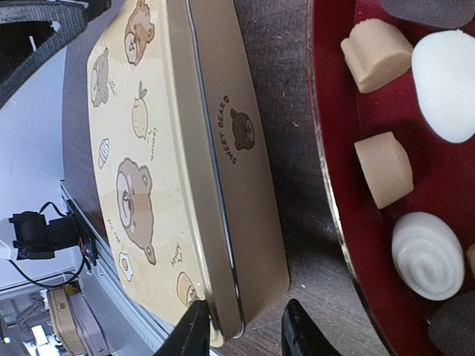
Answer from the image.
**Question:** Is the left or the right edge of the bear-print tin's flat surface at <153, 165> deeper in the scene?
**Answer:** the left edge

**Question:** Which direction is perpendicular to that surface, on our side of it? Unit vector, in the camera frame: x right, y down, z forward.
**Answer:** (-0.66, 0.14, -0.73)

